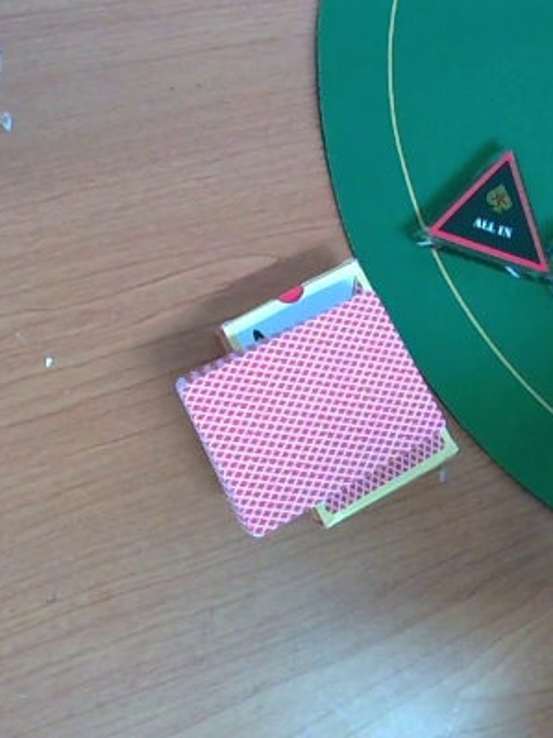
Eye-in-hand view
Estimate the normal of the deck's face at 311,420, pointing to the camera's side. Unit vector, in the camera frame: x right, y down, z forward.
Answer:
(0.24, -0.07, -0.97)
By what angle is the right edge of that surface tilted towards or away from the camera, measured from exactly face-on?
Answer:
17 degrees away
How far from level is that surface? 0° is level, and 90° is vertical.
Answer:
2 degrees
